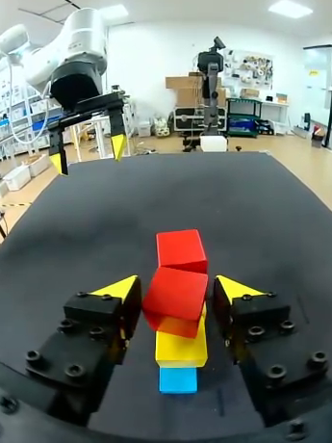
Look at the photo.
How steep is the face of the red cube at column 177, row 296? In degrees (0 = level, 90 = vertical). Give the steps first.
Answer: Normal (right, down, forward): (-0.06, -0.81, -0.59)
Up: (-0.08, -0.79, -0.61)
Result: 2 degrees
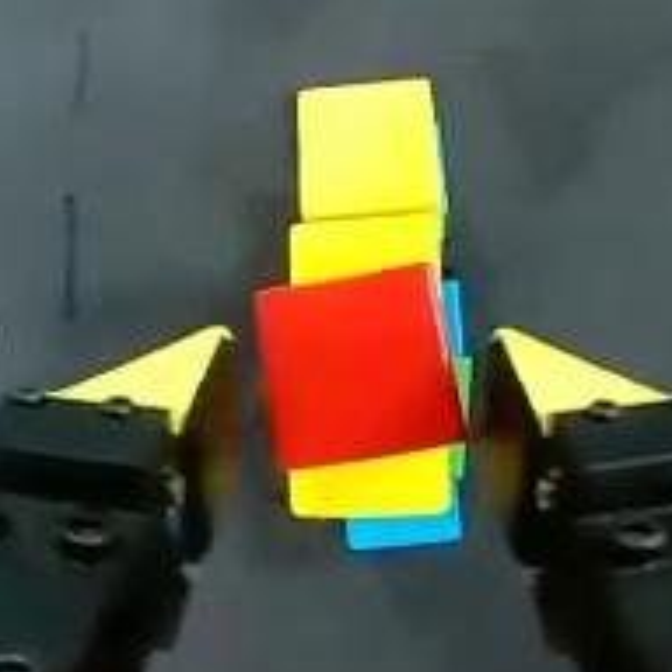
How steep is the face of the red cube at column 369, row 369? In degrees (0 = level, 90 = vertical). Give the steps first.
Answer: Normal (right, down, forward): (-0.18, -0.02, -0.98)
Up: (-0.13, -0.15, -0.98)
Result: 8 degrees
